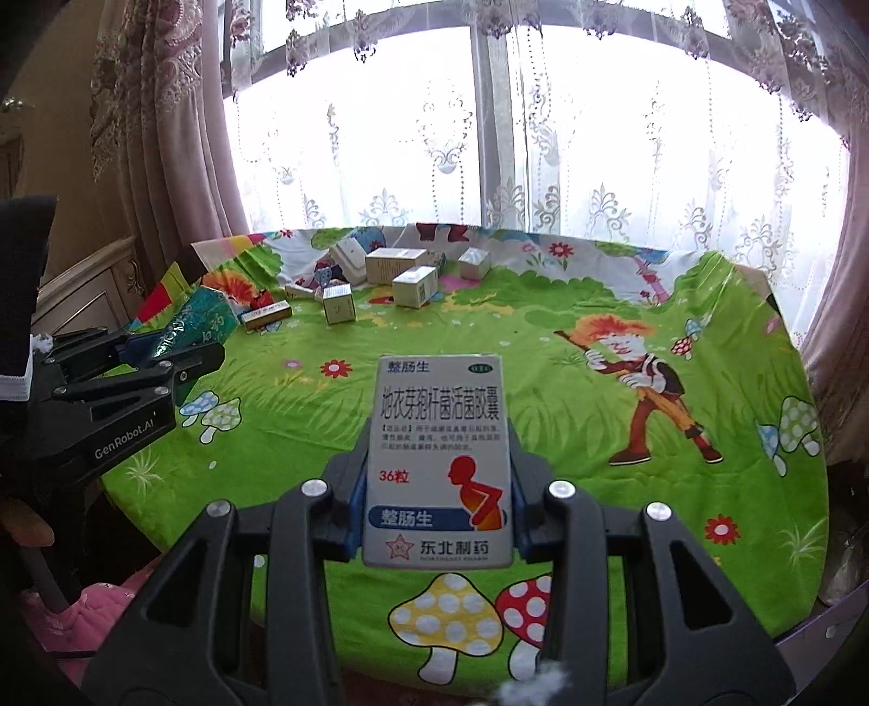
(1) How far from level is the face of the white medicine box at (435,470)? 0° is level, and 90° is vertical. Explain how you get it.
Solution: Normal (right, down, forward): (-0.07, -0.53, -0.85)
Up: (-0.07, -0.82, -0.56)
Result: 24°.
